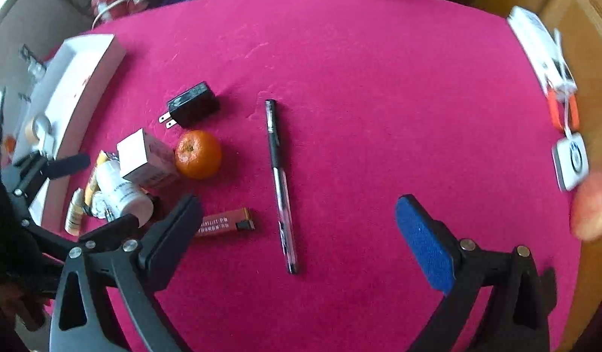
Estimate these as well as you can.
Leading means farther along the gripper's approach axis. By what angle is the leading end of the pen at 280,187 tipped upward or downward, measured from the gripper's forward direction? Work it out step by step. Ends: upper 269,99; lower 294,274
Axis, lower to upper (right, down, forward): [-0.16, -0.97, 0.19]
Fingers: [-0.01, -0.45, 0.89]
Result: up by 52°
